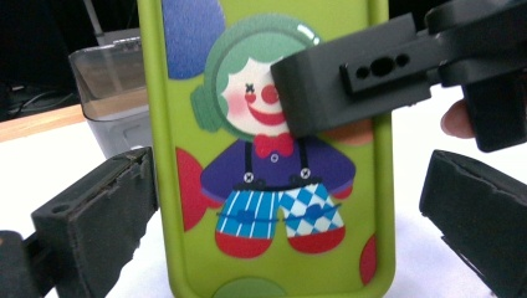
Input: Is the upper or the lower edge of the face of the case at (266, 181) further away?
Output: The lower edge
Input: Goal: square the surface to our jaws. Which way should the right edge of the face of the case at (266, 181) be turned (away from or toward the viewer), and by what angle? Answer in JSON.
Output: {"turn": "none", "degrees": 0}
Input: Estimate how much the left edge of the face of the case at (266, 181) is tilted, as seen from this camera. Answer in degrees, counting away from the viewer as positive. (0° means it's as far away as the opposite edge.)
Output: -1
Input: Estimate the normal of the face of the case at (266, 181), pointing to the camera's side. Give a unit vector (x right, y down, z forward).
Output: (0.00, 0.10, -1.00)
